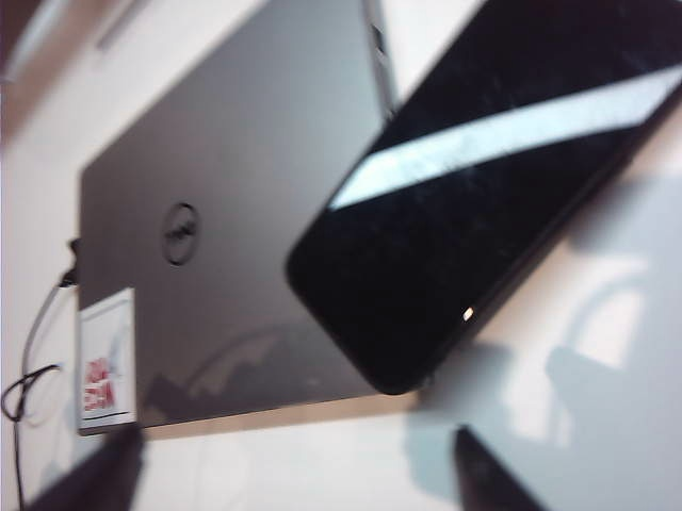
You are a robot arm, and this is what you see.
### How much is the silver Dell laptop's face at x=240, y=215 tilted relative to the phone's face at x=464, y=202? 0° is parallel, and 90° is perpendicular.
10 degrees

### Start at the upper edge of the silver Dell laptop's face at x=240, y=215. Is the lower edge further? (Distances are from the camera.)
no

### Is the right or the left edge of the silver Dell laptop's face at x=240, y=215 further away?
left

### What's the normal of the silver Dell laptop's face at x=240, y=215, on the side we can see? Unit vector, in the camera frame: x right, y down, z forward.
(-0.66, -0.12, -0.74)

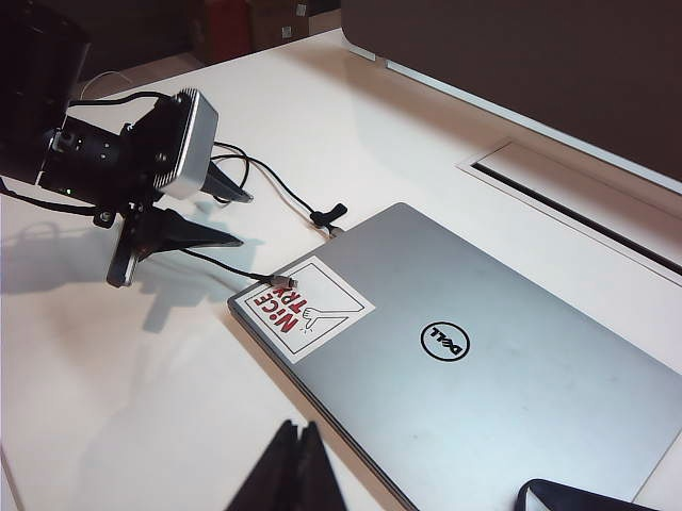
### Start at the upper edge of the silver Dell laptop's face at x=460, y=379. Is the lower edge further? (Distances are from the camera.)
no

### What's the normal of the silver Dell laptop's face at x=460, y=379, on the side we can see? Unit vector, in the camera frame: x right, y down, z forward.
(-0.01, -0.73, -0.69)

